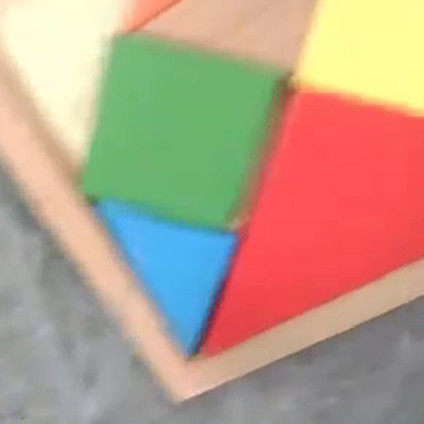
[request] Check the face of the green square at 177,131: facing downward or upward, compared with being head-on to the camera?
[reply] Down.
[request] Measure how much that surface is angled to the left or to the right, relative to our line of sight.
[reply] 2° right.
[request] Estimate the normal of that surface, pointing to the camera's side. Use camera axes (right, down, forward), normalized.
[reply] [0.08, 0.33, -0.94]
